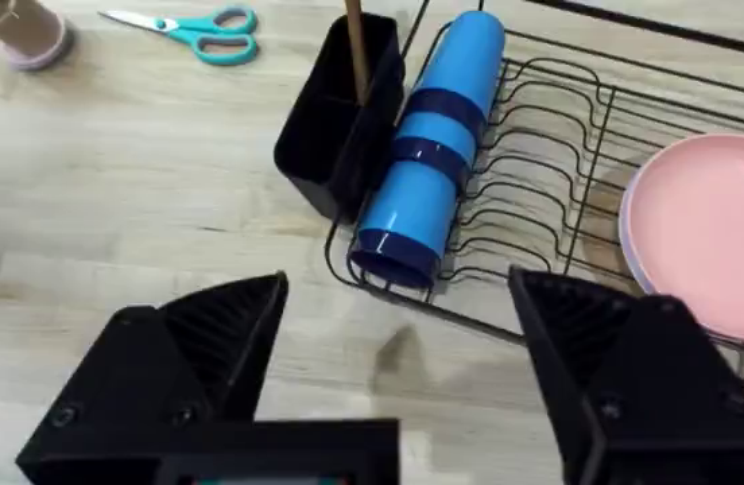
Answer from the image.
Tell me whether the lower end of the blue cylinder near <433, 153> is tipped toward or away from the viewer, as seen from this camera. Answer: Toward the viewer
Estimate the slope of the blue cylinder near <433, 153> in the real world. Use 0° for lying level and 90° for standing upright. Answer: 2 degrees
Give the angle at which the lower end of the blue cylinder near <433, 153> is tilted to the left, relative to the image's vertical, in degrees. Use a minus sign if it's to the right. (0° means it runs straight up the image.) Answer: 20
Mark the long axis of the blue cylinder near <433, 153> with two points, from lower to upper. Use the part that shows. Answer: <386, 280> and <485, 12>
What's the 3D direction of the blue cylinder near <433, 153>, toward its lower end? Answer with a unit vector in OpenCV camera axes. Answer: (-0.35, 0.90, -0.27)
